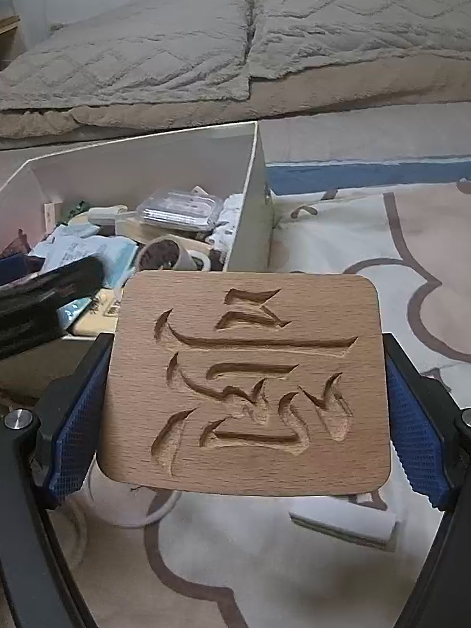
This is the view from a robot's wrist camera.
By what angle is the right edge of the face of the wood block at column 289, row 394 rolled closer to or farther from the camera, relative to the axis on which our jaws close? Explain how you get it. Normal (right, down, forward): (-0.07, -0.37, -0.93)
Line between the fingertips: (1.00, 0.01, -0.02)
Result: Closer by 3 degrees
